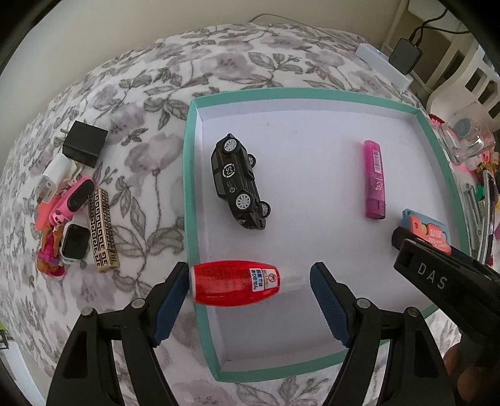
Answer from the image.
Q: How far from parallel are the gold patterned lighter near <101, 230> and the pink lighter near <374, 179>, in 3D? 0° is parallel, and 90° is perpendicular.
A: 33 deg
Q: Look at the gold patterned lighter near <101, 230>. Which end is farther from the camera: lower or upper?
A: upper
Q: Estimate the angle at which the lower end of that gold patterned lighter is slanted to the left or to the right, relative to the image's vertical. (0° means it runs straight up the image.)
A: 6 deg right
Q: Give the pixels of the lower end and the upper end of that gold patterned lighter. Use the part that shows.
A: <108, 271> and <99, 187>
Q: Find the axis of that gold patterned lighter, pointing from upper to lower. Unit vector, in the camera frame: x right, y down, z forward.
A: x=0.35, y=0.89, z=-0.30
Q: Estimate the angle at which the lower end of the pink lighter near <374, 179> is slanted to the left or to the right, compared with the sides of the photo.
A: 3 deg right
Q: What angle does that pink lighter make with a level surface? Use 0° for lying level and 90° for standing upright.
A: 0 deg
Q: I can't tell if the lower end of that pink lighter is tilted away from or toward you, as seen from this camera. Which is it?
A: toward
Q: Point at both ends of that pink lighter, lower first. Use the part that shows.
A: <374, 219> and <370, 139>
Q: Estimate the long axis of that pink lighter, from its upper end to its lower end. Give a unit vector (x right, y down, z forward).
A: x=-0.21, y=0.93, z=-0.29
